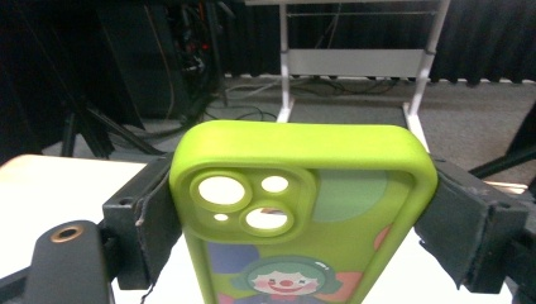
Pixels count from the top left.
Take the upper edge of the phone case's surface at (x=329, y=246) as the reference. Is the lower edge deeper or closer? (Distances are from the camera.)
Deeper.
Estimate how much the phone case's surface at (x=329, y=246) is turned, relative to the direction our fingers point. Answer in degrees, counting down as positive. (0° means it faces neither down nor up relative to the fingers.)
19
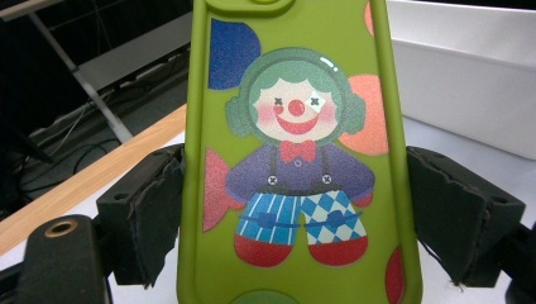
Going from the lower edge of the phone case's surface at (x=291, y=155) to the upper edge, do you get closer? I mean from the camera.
No.
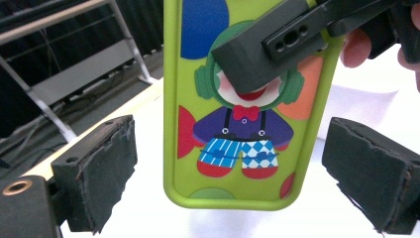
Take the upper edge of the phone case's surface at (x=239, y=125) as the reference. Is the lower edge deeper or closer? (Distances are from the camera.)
Deeper.
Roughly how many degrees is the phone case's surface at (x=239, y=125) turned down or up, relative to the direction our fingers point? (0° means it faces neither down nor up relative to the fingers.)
4° down.
